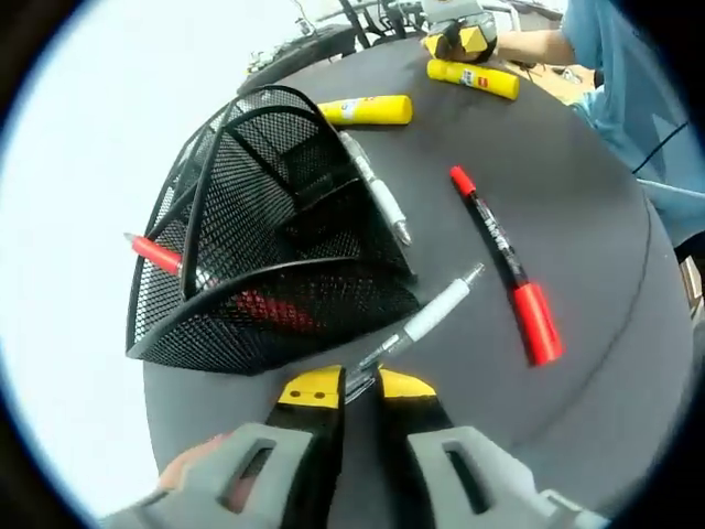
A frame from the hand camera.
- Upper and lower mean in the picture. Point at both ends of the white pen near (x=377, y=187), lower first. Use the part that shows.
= (x=410, y=244) and (x=342, y=131)
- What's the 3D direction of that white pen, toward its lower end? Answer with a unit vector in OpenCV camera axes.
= x=0.32, y=0.83, z=-0.46
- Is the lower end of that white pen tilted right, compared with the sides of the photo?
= Yes.
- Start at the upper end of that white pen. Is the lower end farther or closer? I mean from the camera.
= Closer.
